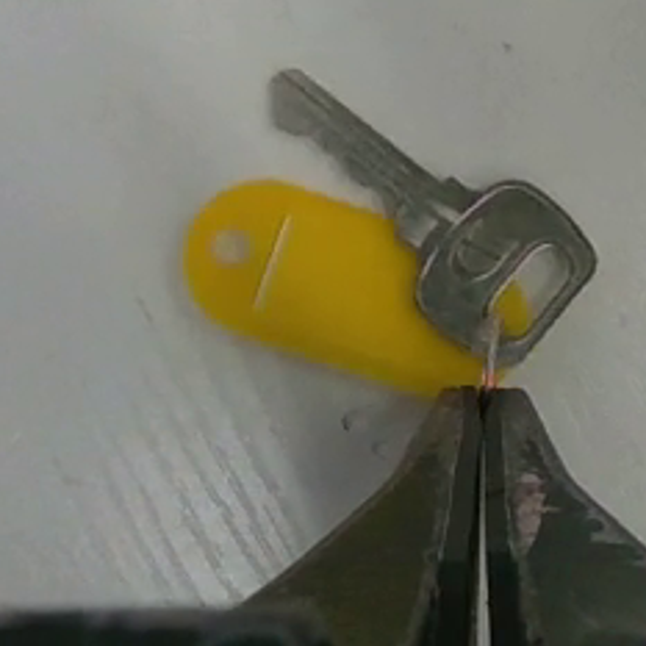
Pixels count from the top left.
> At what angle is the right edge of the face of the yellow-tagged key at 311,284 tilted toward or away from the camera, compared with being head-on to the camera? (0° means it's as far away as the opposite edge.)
7 degrees toward
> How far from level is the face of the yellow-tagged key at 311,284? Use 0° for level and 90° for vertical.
1 degree
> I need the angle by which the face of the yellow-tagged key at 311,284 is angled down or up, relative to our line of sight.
4 degrees up
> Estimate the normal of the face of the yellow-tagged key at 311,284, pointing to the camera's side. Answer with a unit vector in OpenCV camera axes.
x=-0.11, y=-0.03, z=-0.99
